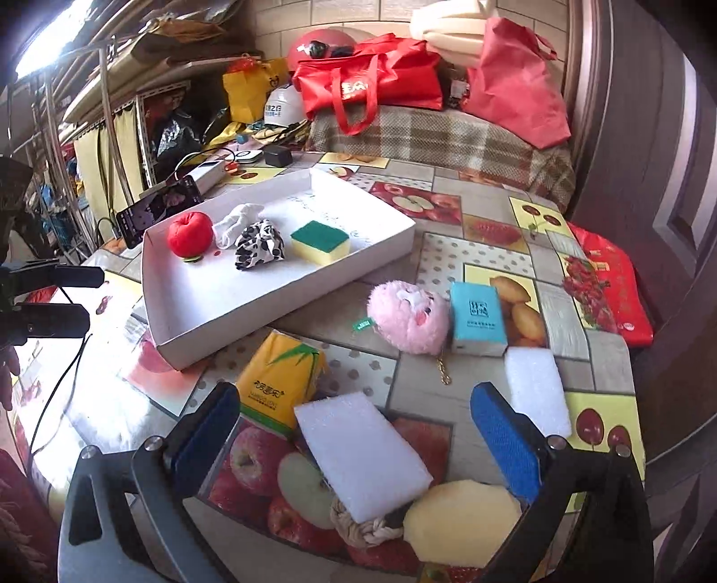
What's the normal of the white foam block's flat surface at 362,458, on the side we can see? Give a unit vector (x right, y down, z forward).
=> [0.01, -0.87, -0.50]
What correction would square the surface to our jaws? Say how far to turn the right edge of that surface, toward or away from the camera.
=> 0 degrees
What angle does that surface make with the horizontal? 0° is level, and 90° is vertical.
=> 15 degrees
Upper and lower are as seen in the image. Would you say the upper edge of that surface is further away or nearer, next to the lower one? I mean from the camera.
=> further away
